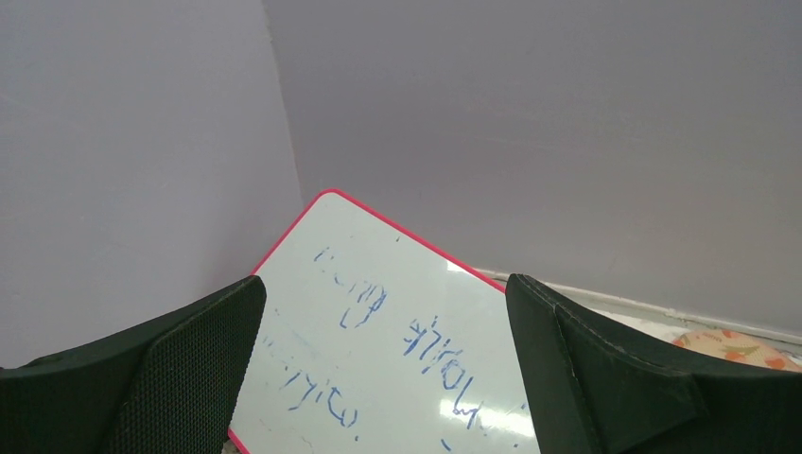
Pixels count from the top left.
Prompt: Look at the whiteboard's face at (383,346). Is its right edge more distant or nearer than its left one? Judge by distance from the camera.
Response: Nearer.

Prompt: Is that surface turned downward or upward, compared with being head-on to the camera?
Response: Upward.

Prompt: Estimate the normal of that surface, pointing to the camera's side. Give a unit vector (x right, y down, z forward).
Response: [-0.28, -0.46, -0.84]

